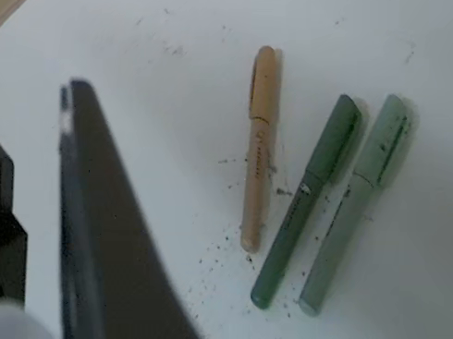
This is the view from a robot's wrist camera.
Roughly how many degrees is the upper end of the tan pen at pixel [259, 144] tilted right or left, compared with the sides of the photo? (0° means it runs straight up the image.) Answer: 5° right.
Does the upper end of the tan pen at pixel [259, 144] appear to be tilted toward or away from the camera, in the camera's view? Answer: Away from the camera.
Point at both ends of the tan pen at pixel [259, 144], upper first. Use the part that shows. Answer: [268, 46] and [250, 253]
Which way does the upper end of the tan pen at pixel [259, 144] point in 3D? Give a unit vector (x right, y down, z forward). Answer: (0.20, -0.87, 0.44)
